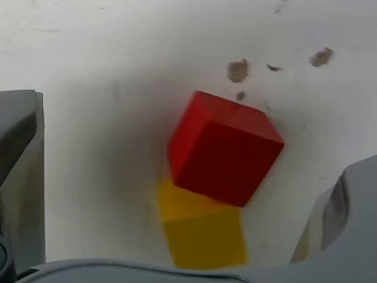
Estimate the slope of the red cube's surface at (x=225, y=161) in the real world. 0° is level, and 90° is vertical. 2°
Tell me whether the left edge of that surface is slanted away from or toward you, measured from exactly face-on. toward
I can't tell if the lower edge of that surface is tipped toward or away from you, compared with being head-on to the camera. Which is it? away
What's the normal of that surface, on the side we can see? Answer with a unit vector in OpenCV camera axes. (0.10, 0.42, -0.90)
